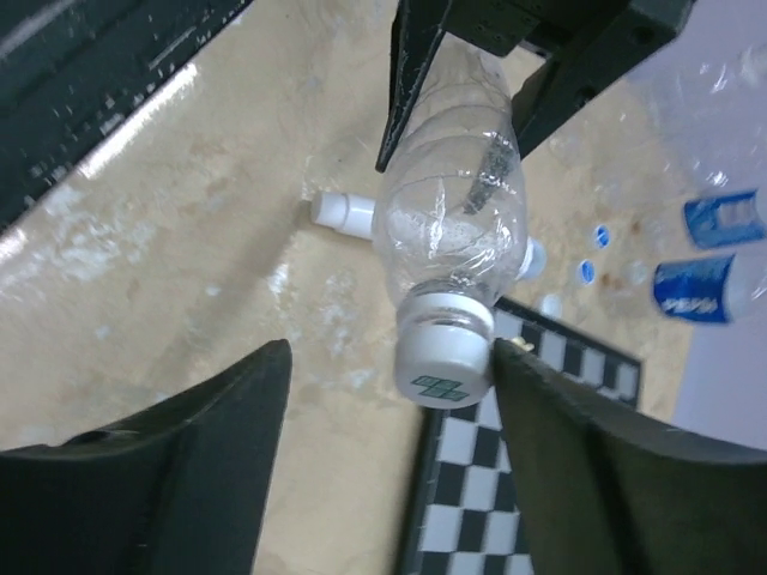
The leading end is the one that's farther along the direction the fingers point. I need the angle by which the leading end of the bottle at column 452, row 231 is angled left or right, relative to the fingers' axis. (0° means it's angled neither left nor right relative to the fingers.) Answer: Right by 7°.
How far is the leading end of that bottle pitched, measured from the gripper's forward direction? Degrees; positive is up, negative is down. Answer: 9
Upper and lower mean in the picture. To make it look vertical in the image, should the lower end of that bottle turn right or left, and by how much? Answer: Turn it right by 5°.
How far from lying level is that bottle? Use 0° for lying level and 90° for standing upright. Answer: 16°.
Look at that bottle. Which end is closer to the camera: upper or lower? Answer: The lower end.
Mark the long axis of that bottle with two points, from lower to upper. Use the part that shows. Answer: column 437, row 408 and column 467, row 35
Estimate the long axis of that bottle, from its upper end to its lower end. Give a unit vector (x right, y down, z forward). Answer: x=-0.14, y=0.85, z=-0.51
